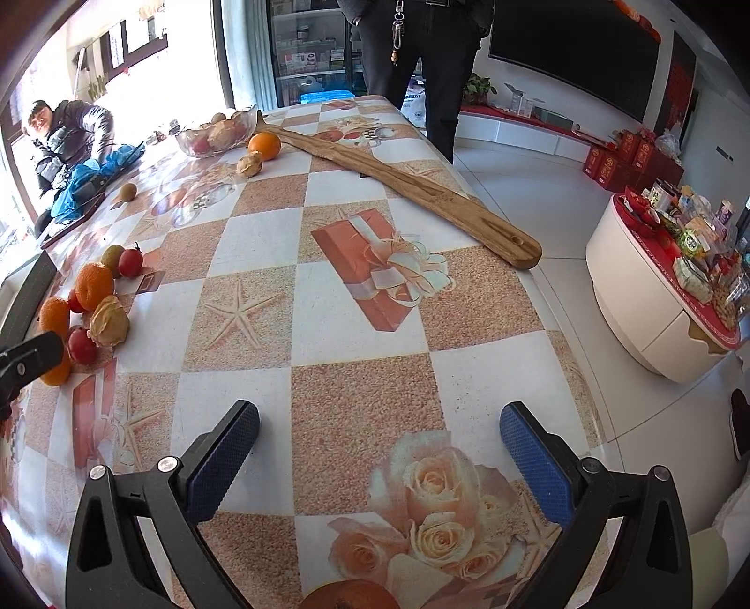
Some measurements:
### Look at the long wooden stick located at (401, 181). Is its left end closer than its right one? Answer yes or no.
No.

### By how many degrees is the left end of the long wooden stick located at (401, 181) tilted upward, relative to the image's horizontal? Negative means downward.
25

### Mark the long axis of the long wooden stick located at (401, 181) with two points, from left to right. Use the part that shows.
(252, 126) and (538, 261)

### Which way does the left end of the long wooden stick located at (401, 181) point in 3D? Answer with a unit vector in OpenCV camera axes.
x=-0.64, y=-0.58, z=0.50

